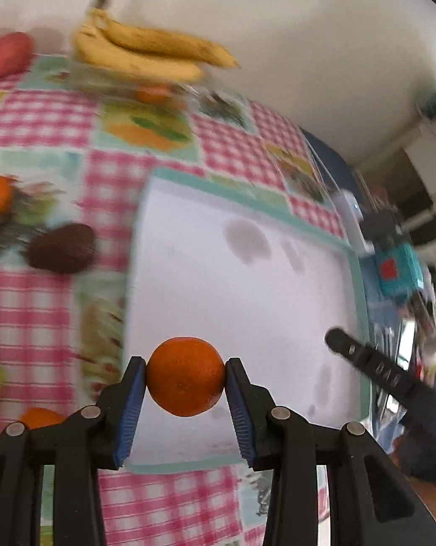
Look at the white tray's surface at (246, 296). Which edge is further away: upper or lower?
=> upper
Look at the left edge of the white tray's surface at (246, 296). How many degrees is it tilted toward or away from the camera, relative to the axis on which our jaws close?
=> 22 deg toward
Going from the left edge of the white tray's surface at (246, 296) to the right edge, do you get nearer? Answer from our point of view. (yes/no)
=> no
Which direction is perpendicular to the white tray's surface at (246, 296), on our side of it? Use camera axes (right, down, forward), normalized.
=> x=0.51, y=-0.33, z=-0.80
